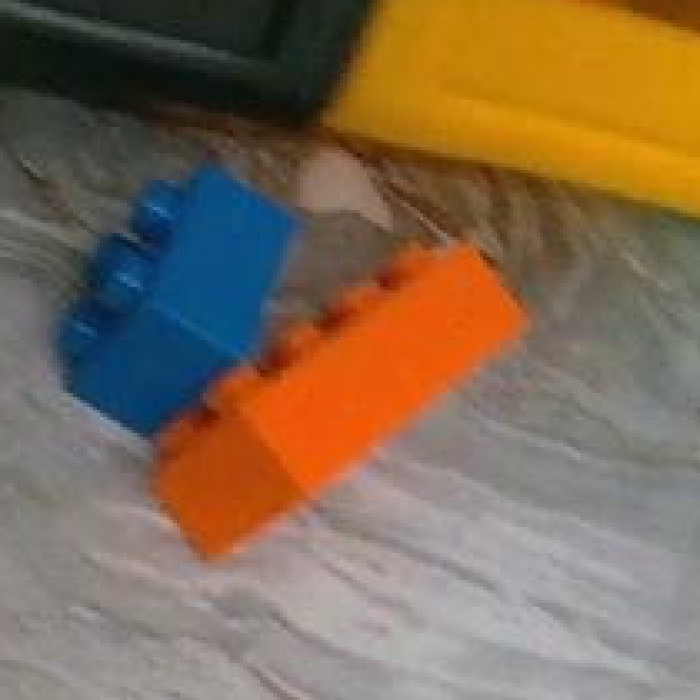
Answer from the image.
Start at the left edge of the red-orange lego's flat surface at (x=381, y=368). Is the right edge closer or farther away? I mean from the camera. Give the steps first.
Normal (right, down, forward): x=0.58, y=-0.43, z=-0.69
Result: farther away
